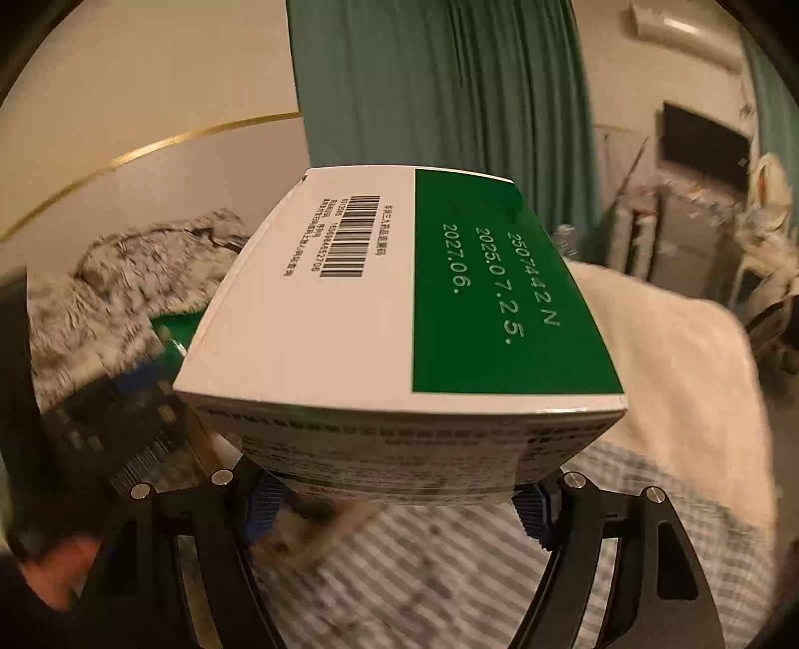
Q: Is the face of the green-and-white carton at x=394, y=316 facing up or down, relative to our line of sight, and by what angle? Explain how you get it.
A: Normal (right, down, forward): [0.00, -0.66, -0.76]
Result: 42 degrees up
